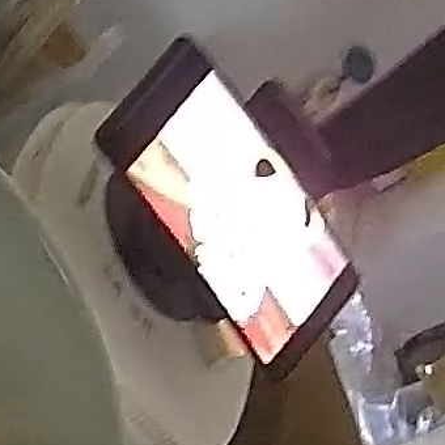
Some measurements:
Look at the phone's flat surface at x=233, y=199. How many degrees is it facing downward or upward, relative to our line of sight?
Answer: Down by 1 degree
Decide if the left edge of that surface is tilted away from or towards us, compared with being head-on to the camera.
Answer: Towards
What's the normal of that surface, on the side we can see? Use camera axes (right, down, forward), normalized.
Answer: x=0.41, y=0.04, z=-0.91
